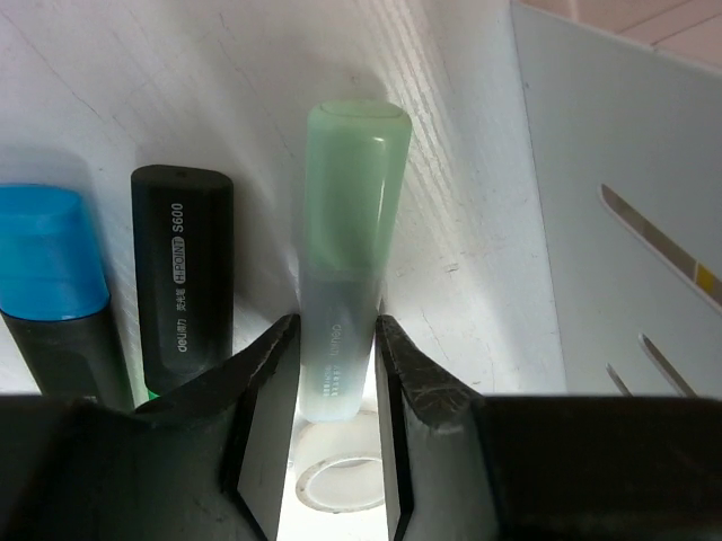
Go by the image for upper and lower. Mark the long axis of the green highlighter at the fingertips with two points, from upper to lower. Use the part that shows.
(357, 98) and (331, 423)
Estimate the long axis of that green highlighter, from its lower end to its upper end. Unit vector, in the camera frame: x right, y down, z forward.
[0.09, -0.78, -0.62]
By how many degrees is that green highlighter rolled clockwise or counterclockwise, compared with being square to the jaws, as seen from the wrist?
Clockwise by 5°
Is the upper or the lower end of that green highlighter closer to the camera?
Upper
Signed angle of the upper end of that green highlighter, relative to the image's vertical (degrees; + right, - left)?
4
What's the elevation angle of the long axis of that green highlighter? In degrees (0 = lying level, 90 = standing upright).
2°
